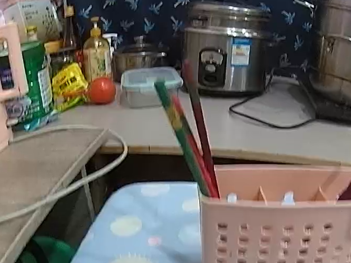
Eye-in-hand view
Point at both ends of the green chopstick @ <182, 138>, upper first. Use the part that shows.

<158, 80> and <205, 197>

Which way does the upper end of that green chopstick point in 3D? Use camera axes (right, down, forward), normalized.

[-0.36, -0.87, -0.34]

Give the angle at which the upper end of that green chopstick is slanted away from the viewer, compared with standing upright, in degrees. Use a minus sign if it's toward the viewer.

0

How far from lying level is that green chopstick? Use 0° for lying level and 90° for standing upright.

72°

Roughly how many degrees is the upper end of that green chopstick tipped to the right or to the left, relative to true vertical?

18° left

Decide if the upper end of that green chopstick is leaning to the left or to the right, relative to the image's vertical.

Left

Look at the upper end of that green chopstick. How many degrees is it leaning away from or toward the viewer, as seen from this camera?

22° toward

